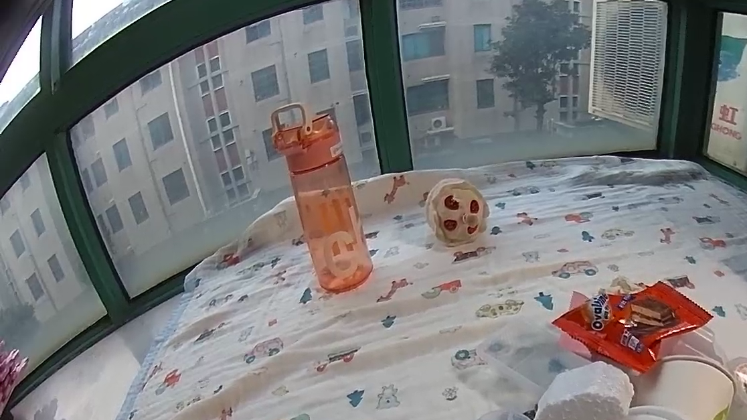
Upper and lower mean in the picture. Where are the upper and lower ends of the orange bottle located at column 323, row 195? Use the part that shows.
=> column 303, row 99 and column 349, row 291
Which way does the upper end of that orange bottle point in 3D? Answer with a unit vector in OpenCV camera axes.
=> x=-0.22, y=-0.92, z=-0.33
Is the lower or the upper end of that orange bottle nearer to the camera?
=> the upper end
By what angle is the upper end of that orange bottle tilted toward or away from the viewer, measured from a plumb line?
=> 1 degree toward the viewer
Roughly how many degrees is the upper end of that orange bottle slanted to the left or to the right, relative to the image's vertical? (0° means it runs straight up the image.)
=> 13 degrees to the left
